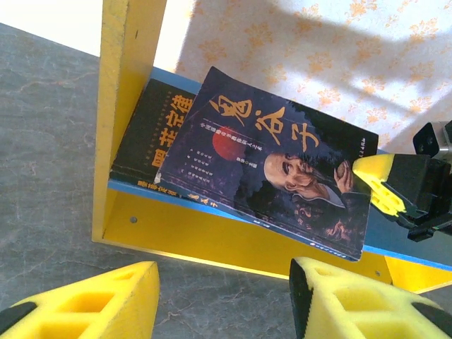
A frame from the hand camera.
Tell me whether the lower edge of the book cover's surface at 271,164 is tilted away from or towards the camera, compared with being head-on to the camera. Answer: towards
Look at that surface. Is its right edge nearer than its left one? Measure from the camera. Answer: nope
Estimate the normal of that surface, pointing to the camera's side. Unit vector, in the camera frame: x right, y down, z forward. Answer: [0.27, -0.40, -0.87]
